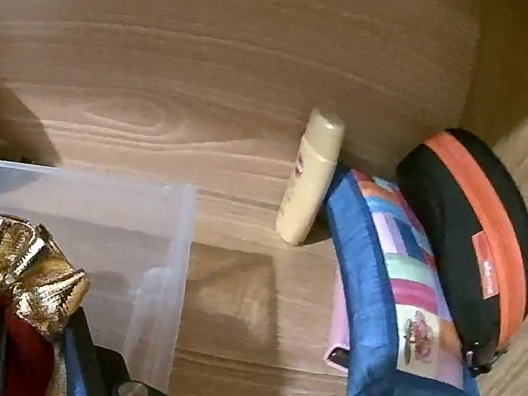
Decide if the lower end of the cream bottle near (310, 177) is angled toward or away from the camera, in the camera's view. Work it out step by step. Ends: lower (284, 240); upper (331, 113)
Axis, upper to lower (right, down, forward): (-0.31, 0.79, 0.54)
Result: Away from the camera
